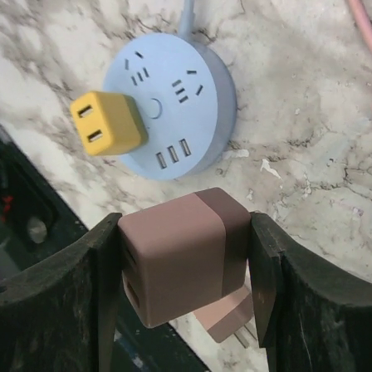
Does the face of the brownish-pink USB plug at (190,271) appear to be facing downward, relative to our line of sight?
yes

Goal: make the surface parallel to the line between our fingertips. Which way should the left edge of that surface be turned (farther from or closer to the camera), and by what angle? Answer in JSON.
{"turn": "farther", "degrees": 25}

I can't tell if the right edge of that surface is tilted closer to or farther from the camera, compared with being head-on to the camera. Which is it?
farther

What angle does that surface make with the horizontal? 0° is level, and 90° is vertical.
57 deg

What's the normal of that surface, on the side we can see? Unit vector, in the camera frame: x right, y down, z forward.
(0.39, 0.45, -0.81)

